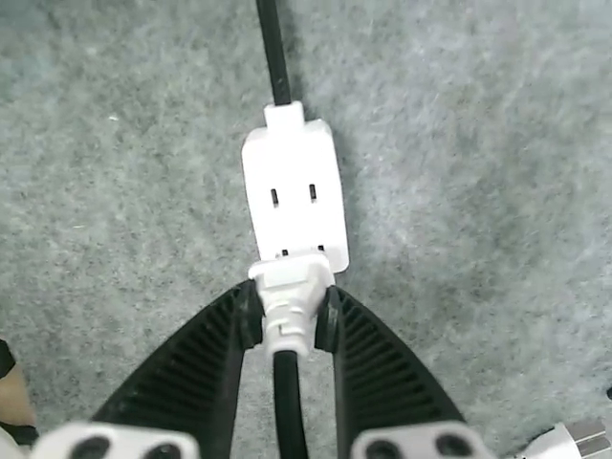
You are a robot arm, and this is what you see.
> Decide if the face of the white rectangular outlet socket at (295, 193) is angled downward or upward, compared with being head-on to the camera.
downward
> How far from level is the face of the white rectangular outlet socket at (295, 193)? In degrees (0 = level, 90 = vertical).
9 deg
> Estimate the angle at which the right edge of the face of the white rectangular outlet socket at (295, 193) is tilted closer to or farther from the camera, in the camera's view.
farther from the camera by 1 deg
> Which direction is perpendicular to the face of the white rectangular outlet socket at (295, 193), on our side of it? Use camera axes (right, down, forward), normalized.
[0.05, 0.39, -0.92]
